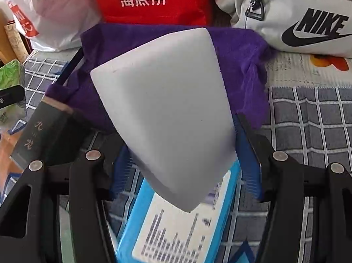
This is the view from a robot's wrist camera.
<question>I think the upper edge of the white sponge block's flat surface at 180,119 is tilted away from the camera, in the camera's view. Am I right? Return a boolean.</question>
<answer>False</answer>
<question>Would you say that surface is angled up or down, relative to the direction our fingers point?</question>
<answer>Up</answer>
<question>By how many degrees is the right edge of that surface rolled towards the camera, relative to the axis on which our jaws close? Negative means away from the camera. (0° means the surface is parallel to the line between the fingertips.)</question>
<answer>-32</answer>
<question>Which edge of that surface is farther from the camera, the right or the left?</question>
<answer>The right edge</answer>
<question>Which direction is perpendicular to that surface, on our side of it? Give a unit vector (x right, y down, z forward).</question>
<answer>x=0.49, y=0.33, z=-0.81</answer>
